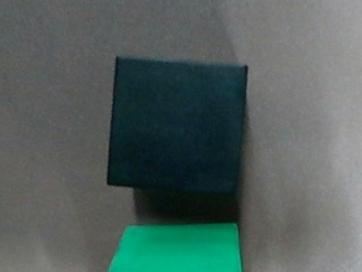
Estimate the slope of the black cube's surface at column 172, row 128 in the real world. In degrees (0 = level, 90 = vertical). 2 degrees
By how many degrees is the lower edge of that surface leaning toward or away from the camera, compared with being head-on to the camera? 2 degrees away from the camera
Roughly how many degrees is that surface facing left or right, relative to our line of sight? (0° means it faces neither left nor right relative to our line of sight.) 5 degrees left
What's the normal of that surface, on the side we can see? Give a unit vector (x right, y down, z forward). (-0.07, 0.05, -1.00)
